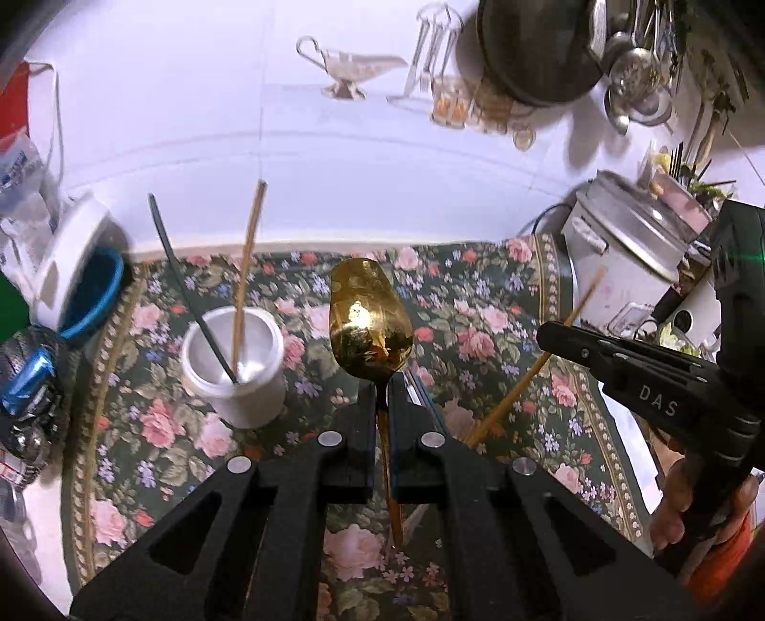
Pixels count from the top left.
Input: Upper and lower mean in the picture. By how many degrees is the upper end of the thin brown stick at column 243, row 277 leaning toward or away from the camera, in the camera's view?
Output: Toward by 3°.
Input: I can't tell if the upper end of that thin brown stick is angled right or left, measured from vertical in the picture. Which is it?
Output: Right.
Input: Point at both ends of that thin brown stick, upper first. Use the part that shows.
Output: column 263, row 180 and column 234, row 376
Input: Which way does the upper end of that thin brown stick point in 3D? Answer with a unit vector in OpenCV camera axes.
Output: (0.17, -0.98, -0.09)
